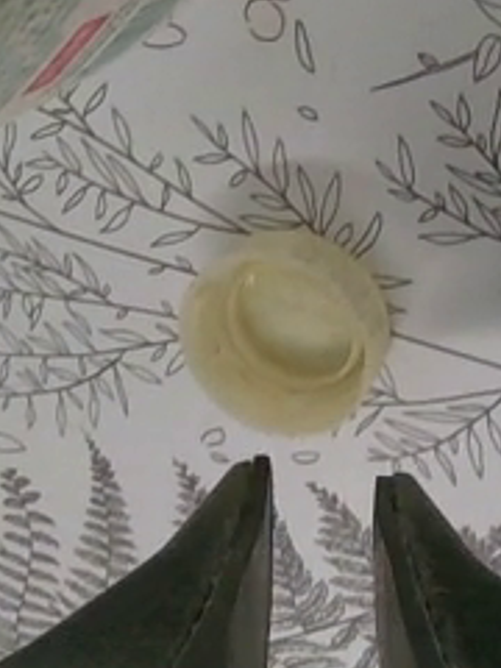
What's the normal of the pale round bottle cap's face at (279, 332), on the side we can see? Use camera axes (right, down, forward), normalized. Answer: (-0.39, 0.46, -0.80)
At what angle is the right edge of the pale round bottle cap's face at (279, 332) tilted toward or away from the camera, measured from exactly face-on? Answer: 24 degrees toward the camera
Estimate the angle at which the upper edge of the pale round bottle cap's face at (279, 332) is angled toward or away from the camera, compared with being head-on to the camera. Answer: 29 degrees toward the camera
